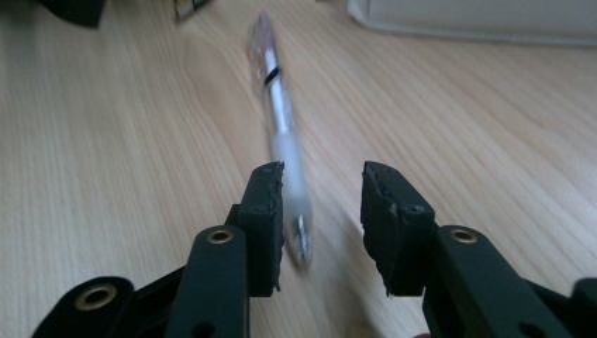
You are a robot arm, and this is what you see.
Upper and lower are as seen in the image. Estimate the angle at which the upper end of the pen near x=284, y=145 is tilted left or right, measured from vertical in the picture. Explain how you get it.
Ends: upper x=256, y=14; lower x=310, y=267
Result: 12 degrees left

